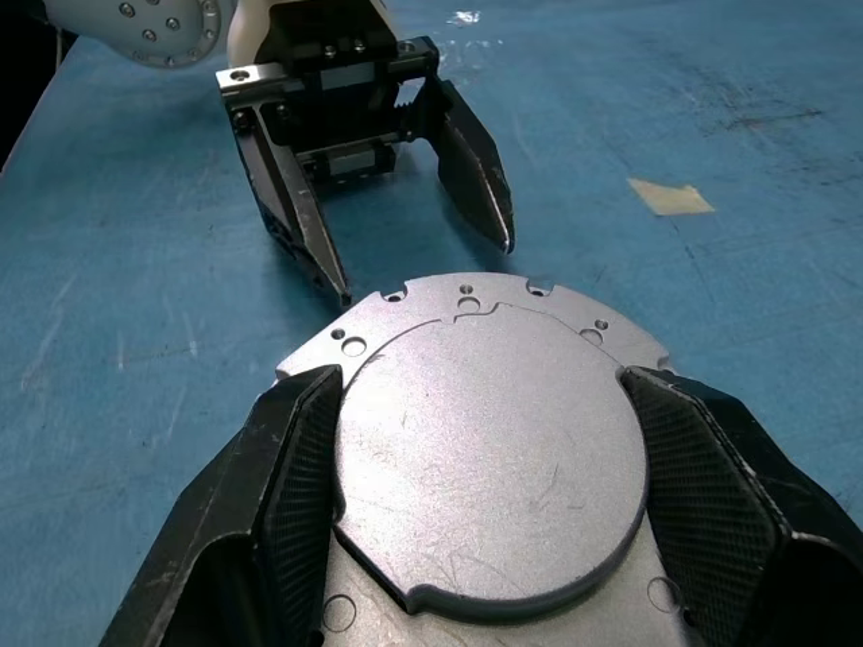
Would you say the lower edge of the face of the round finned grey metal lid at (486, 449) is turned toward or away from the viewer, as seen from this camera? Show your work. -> Normal (right, down, forward): x=0.01, y=-0.69, z=-0.72
Result: Toward
